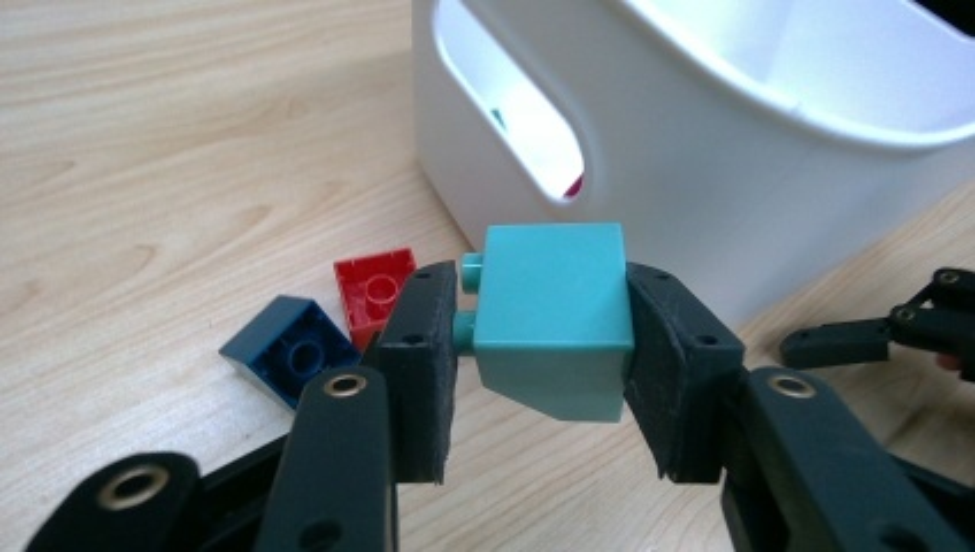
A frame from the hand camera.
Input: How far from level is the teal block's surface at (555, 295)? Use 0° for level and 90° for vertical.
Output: 14 degrees
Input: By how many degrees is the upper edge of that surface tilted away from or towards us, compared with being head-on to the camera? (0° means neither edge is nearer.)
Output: 33 degrees away from us
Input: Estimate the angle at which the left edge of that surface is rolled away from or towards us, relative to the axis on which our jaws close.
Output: 4 degrees away from us
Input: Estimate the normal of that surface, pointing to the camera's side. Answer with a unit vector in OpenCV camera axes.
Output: [-0.08, -0.58, -0.81]
